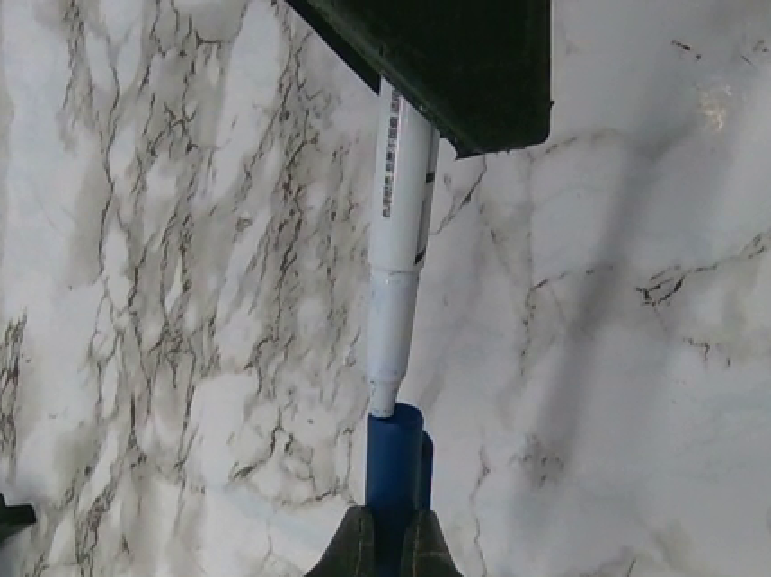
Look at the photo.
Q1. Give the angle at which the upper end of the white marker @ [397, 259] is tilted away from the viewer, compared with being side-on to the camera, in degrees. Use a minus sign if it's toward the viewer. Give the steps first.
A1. Ends: upper [412, 84]; lower [384, 416]
Axis, lower to upper (right, down, forward): (0.08, -0.94, -0.34)
Result: -19

